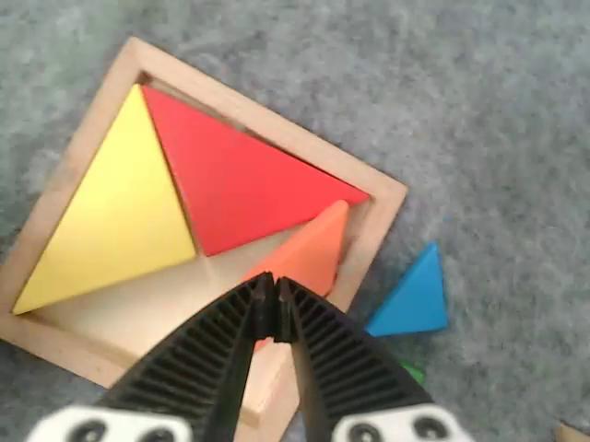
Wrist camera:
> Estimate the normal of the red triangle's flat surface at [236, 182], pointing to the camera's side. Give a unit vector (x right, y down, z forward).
(0.10, 0.01, -1.00)
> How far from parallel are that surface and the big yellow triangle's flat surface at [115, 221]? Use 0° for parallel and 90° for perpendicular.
2°
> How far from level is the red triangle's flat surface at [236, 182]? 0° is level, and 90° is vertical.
1°
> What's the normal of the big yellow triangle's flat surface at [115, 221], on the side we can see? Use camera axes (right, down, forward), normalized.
(0.06, 0.00, -1.00)
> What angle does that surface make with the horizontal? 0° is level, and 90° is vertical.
2°
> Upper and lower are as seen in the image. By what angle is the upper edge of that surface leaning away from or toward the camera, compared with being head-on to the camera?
0°
